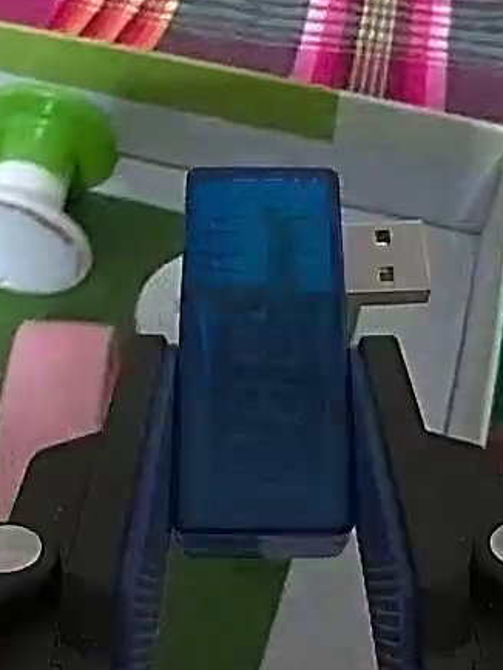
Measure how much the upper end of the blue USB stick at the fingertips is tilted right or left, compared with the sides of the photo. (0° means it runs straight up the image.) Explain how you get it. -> Ends: upper (258, 169); lower (259, 556)
Result: 0°
